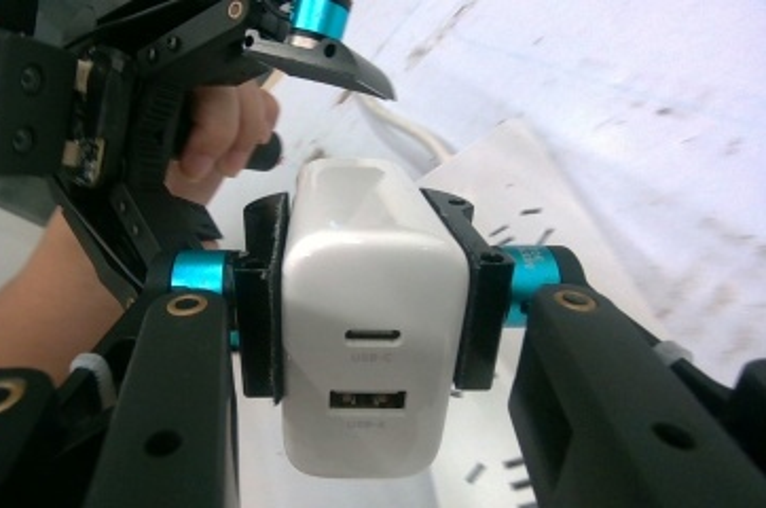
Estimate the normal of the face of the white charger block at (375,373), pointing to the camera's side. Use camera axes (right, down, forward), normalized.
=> x=0.11, y=0.37, z=-0.92
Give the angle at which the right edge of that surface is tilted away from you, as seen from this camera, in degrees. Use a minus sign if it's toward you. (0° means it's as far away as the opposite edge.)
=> 6
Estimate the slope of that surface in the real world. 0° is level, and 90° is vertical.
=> 67°
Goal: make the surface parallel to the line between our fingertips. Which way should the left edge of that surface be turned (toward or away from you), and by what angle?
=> turn it 2° toward me
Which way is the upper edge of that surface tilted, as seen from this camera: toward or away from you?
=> toward
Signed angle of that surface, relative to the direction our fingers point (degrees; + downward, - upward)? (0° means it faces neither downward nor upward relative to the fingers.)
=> 4
